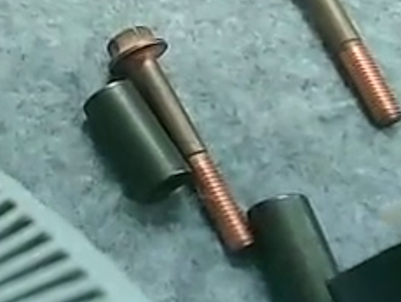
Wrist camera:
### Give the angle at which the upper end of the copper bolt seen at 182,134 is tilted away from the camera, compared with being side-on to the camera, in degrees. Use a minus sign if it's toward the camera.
11

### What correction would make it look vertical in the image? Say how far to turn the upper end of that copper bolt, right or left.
Turn it 30 degrees right

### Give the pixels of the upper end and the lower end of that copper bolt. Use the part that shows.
123,31 and 246,248

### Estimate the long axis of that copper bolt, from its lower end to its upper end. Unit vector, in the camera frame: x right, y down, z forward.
(-0.45, -0.88, 0.16)

